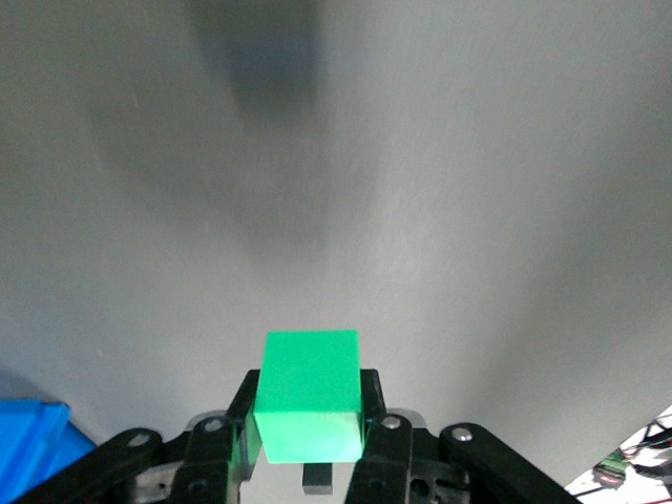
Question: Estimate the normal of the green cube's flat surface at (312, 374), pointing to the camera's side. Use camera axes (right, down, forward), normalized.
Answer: (-0.02, -0.79, -0.61)

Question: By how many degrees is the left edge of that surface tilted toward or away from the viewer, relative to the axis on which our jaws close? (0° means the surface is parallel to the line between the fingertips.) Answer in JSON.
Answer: {"direction": "none", "degrees": 0}

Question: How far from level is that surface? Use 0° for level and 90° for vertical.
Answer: 85°.

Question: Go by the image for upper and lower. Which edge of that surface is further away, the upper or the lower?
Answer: Upper.

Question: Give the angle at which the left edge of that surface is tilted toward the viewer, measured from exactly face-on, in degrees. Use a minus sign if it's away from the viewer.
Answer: -5

